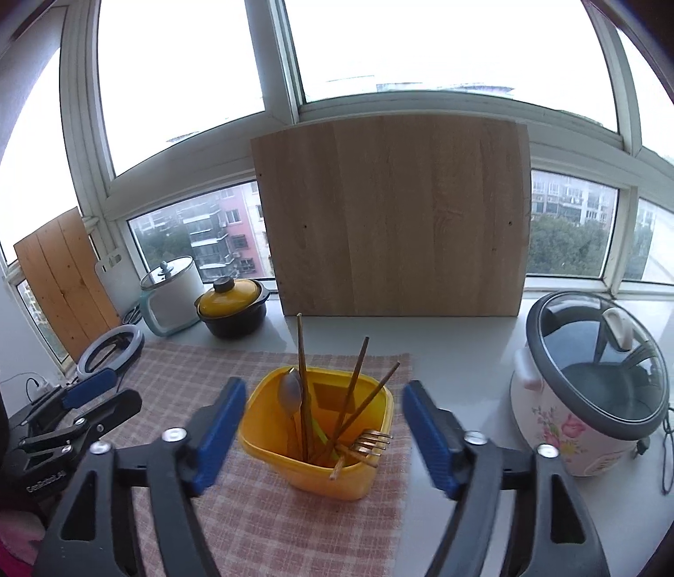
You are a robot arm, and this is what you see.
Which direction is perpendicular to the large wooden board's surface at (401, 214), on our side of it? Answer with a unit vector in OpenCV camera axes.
[-0.20, 0.41, -0.89]

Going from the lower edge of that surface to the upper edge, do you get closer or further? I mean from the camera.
closer

